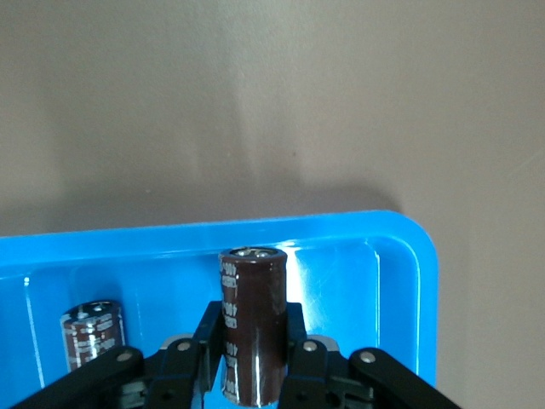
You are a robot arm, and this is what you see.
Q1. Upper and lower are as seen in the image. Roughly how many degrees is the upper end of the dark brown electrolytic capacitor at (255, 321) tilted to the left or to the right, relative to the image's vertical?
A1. 1° right

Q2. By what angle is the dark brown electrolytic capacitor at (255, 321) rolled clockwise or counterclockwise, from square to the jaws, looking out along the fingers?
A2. 2° CW

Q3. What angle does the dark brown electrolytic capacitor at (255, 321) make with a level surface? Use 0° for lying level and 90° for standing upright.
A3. 5°

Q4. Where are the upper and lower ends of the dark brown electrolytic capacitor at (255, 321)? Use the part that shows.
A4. (256, 247) and (254, 406)

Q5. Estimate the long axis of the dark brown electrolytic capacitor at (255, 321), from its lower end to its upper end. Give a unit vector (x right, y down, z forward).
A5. (0.02, -1.00, -0.04)

